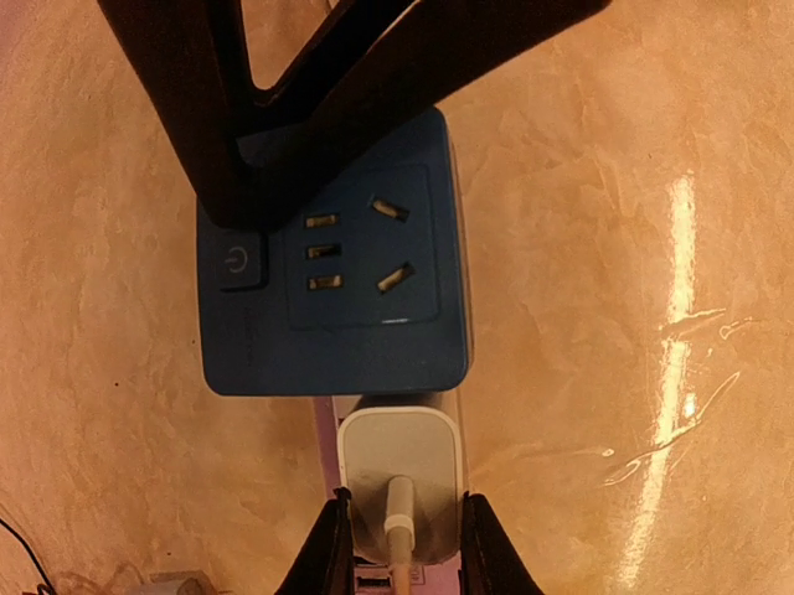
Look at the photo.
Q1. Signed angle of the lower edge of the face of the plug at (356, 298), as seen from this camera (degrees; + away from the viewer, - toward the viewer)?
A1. 0

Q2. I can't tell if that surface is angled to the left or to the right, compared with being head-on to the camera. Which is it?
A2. To the left.

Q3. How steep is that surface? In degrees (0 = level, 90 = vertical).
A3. 4 deg.

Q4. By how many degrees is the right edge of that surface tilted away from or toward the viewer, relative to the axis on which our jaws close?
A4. Toward the viewer by 10 deg.

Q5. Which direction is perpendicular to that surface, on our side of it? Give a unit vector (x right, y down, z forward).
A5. (-0.18, 0.00, -0.98)

